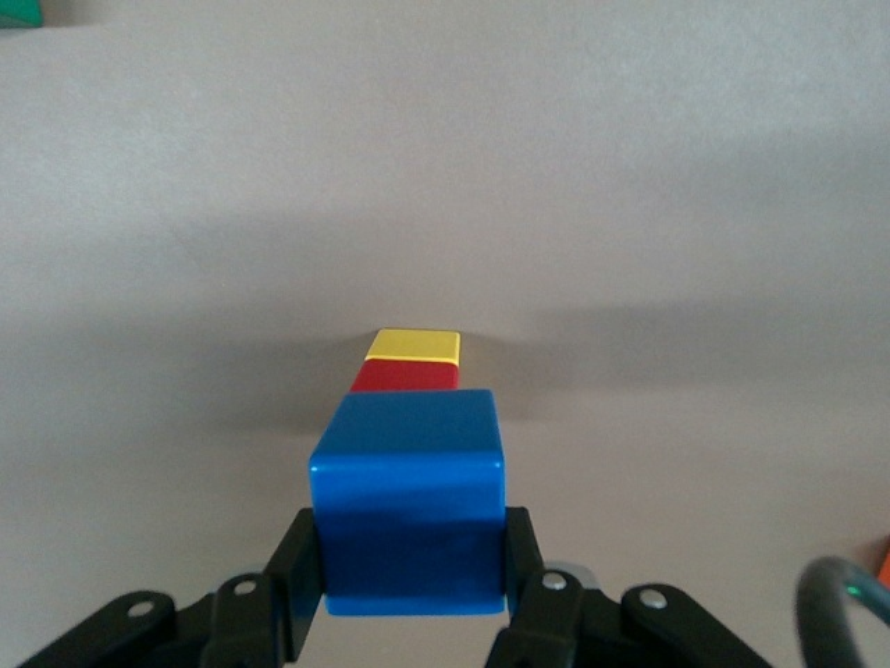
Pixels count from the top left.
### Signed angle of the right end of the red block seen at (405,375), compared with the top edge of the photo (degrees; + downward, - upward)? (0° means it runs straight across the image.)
1

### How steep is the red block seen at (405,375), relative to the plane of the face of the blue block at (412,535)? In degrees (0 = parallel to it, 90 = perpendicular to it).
0 degrees

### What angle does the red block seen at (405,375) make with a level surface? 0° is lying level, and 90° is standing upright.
1 degree

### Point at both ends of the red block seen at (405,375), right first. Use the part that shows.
(458,376) and (351,374)

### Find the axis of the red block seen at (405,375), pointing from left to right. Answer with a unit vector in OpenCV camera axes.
(1.00, 0.01, -0.04)

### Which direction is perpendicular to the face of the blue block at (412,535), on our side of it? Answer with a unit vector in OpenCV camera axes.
(-0.03, 0.20, -0.98)

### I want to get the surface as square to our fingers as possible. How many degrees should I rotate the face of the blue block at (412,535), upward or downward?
turn it 5 degrees up

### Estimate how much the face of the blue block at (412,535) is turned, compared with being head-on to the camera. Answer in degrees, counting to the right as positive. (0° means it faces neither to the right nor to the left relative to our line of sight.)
-6

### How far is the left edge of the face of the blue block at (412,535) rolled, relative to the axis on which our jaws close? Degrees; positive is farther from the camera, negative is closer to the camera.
2

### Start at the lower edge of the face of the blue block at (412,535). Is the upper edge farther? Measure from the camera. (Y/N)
N

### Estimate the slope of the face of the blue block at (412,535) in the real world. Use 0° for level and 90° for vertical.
7 degrees

